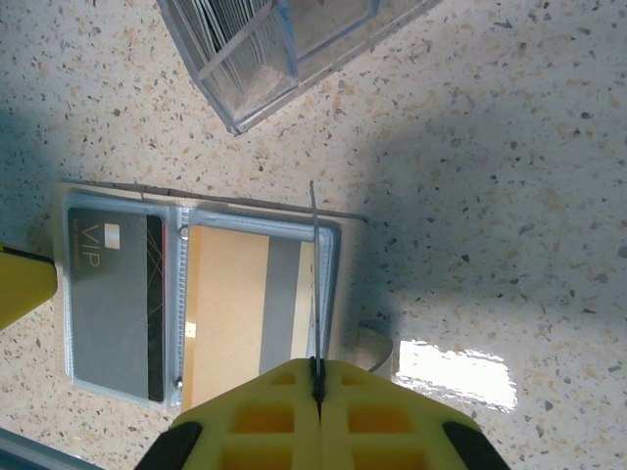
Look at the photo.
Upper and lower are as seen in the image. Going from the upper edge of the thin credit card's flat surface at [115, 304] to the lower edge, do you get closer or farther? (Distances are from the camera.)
Farther.
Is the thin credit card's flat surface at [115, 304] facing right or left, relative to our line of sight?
Left.
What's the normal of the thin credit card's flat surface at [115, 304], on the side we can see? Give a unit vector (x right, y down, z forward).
[-0.31, 0.12, -0.94]
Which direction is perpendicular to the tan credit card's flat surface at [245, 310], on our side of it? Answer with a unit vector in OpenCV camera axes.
[-0.30, 0.09, -0.95]
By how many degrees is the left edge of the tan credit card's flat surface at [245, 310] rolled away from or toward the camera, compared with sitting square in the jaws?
17° away.
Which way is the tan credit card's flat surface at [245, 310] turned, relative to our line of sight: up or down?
Down.
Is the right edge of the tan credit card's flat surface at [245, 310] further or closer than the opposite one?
Closer.
